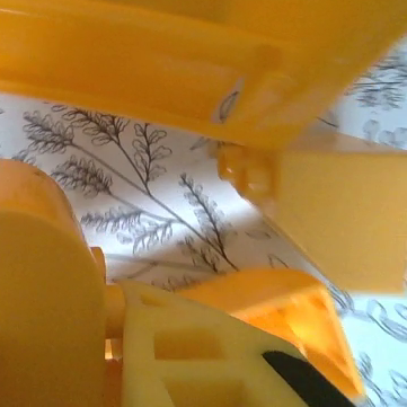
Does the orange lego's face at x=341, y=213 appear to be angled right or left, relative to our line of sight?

Right.

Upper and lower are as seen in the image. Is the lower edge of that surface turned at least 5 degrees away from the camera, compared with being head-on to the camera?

Yes.

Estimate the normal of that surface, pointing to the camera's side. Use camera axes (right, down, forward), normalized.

[0.24, 0.31, -0.92]

